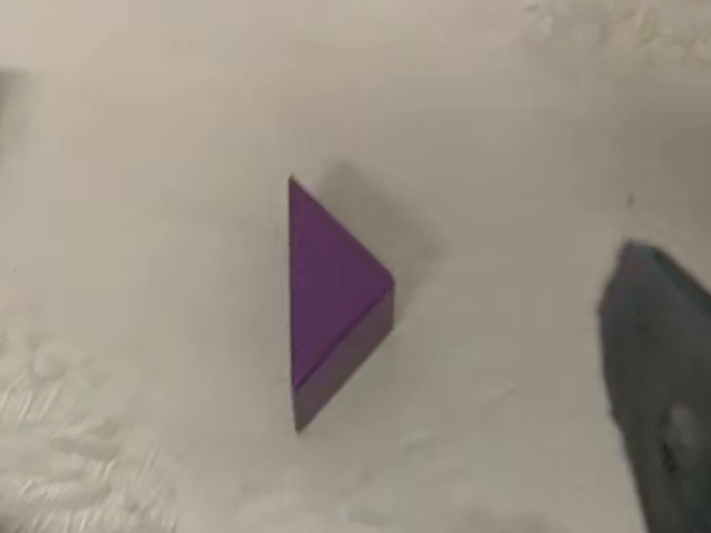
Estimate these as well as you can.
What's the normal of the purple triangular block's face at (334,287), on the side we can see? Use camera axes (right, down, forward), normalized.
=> [-0.02, -0.42, -0.91]
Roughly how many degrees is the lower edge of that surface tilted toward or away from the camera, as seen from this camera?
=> toward by 24 degrees
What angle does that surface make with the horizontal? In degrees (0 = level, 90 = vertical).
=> 2 degrees
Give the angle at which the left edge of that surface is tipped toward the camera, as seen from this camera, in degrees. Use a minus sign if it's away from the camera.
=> -2
